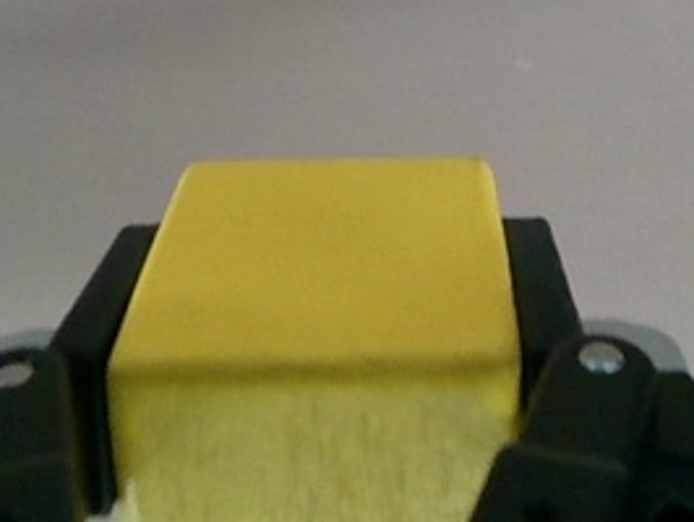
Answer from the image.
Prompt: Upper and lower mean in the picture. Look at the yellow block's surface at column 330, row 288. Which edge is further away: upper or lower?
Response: The upper edge.

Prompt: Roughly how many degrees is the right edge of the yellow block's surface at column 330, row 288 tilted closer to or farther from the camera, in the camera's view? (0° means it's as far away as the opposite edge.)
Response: 7 degrees closer to the camera.

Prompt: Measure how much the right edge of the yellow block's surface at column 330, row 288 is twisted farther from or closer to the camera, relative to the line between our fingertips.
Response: 2 degrees closer to the camera.

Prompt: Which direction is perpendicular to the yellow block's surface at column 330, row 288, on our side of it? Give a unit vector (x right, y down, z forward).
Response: (-0.07, -0.78, -0.62)

